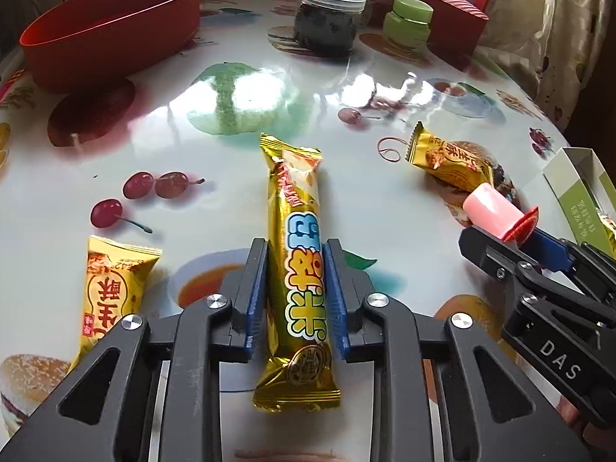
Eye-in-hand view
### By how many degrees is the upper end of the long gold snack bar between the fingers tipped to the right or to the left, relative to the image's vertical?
2° to the left

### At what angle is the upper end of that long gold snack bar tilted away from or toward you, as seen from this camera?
24° away from me

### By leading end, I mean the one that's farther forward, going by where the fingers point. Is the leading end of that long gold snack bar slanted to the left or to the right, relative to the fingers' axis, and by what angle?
2° to the left

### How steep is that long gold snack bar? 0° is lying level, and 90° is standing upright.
1°

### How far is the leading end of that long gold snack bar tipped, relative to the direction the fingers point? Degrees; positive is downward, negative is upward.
-37

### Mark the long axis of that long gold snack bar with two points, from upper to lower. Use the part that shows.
(290, 131) and (301, 411)

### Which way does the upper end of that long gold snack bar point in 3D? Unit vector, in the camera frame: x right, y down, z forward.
[-0.06, -0.89, 0.45]

